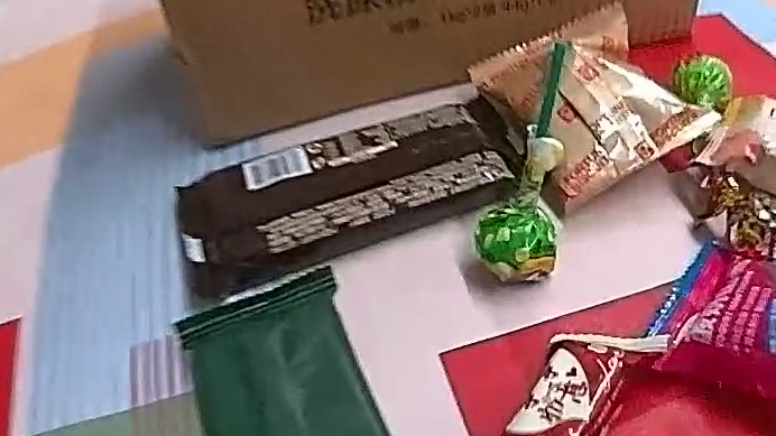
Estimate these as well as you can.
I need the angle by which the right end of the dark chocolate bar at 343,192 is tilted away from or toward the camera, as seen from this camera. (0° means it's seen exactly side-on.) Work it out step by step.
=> Ends: right 510,141; left 178,248
Axis, left to right (right, down, forward): (0.95, -0.30, 0.11)
Result: away from the camera by 4 deg
